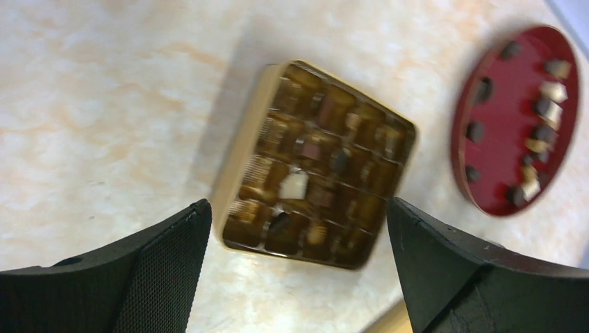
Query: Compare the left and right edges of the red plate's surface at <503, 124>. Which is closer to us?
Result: left
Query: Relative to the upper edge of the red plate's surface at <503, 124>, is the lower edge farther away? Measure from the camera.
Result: yes
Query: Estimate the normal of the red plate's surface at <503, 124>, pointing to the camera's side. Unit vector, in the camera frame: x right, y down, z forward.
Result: [0.41, 0.22, -0.89]
